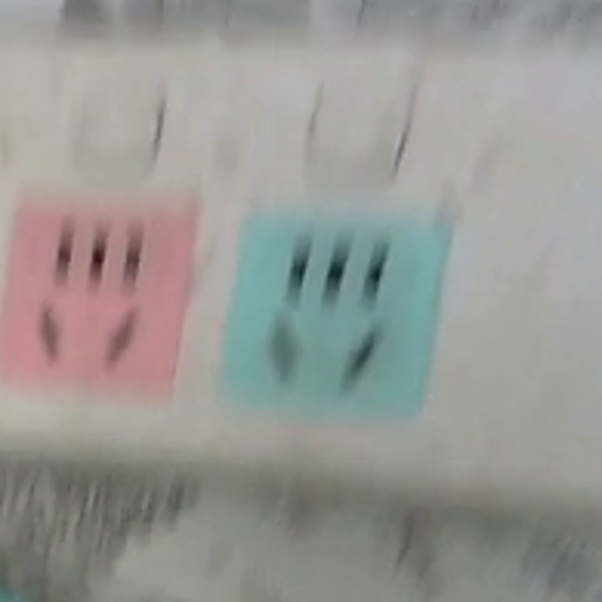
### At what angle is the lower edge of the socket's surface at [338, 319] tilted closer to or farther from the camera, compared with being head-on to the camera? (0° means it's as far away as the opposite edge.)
closer to the camera by 14 degrees

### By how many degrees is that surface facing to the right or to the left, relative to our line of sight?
to the right by 2 degrees

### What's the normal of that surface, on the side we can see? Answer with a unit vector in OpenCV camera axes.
x=0.01, y=-0.25, z=-0.97

